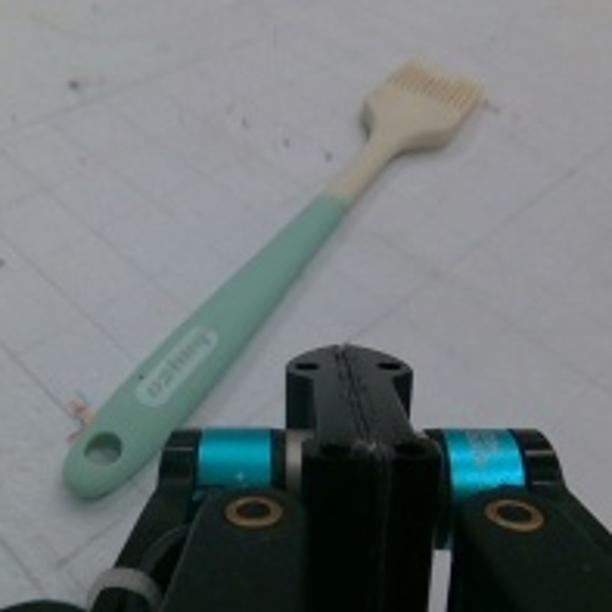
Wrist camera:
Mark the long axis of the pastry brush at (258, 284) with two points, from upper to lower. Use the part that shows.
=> (455, 60) and (75, 495)
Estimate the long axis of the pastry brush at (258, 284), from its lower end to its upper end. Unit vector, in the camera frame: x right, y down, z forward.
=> [0.46, -0.59, 0.67]
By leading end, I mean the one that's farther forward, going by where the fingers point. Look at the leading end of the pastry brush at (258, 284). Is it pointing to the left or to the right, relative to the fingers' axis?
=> To the right.
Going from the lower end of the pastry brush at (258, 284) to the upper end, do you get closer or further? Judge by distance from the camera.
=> Further.
